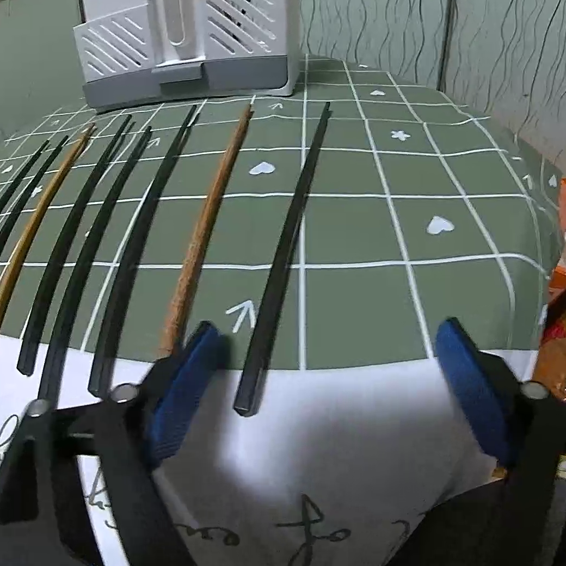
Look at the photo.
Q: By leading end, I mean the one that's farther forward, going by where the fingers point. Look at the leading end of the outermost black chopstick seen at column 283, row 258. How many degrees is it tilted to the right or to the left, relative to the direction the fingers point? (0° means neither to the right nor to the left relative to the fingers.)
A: 8° right
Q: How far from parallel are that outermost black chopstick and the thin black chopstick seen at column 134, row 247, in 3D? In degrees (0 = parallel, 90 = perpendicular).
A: 13°
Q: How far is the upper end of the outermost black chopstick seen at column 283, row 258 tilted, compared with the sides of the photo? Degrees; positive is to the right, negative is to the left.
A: 15
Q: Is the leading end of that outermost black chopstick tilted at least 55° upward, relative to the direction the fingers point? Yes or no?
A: No
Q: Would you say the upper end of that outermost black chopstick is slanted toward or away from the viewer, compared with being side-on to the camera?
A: Away
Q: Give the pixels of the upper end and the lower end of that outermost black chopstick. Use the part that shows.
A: column 328, row 102 and column 244, row 416
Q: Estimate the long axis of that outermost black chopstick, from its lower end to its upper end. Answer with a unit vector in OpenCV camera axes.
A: (0.20, -0.80, 0.57)
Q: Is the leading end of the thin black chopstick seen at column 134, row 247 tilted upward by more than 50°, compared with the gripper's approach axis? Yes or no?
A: No
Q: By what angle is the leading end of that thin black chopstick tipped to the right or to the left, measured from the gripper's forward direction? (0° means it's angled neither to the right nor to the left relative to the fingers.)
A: 7° left
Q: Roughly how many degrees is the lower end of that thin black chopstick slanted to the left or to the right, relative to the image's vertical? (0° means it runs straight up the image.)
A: 19° left
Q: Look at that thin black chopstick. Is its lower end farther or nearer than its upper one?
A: Nearer
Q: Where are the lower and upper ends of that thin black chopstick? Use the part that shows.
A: column 96, row 396 and column 196, row 106
